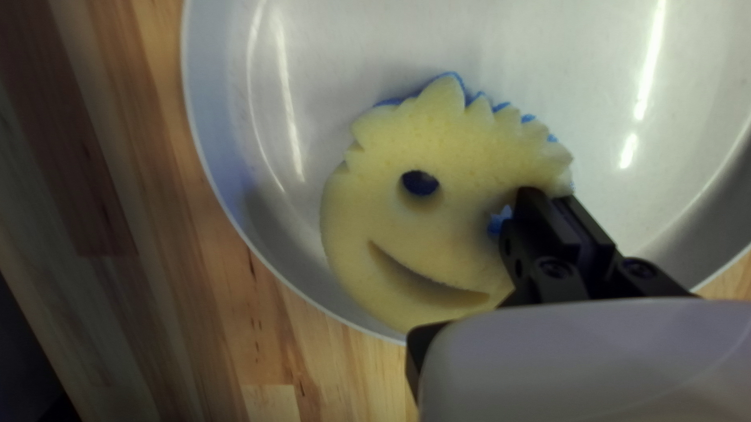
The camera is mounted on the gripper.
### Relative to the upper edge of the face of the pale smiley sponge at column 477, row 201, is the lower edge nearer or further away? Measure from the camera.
Further away.

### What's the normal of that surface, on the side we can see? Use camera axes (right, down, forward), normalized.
(-0.18, 0.35, -0.92)

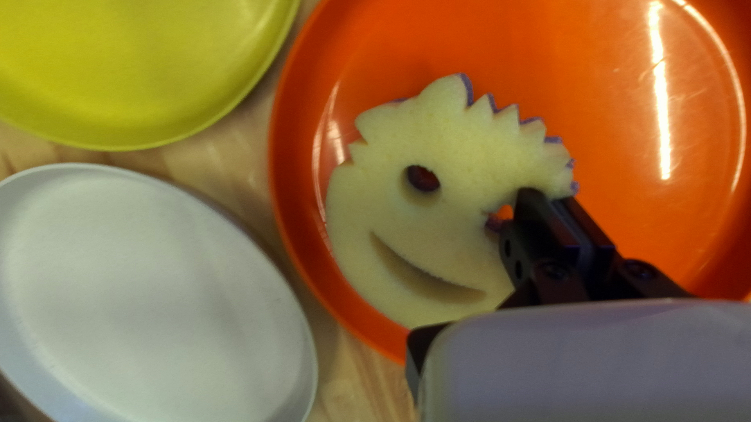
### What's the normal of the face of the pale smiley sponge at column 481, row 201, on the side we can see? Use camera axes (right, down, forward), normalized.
(-0.30, 0.37, -0.88)

